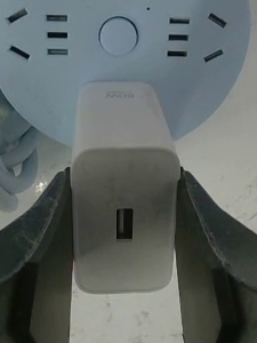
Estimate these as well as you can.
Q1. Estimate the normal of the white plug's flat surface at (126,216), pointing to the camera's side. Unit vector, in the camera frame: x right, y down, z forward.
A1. [0.08, 0.38, -0.92]

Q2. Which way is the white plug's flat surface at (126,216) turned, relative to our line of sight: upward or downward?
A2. Downward

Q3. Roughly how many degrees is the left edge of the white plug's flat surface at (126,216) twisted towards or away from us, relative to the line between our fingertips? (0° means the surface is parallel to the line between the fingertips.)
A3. Towards us by 5°

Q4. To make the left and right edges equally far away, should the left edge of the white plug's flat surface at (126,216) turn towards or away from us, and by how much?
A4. Turn it away from us by 5°

